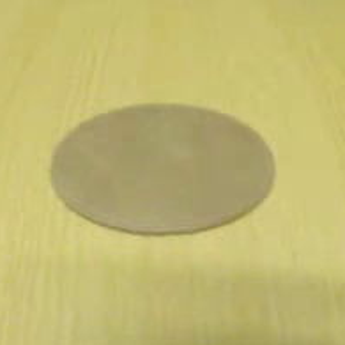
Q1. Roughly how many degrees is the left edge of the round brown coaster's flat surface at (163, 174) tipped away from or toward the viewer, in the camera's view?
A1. away by 2°

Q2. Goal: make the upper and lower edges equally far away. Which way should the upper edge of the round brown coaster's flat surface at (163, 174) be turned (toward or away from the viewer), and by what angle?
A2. turn it toward the viewer by 48°

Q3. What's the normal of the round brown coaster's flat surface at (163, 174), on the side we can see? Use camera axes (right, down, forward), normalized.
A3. x=-0.01, y=-0.75, z=-0.67

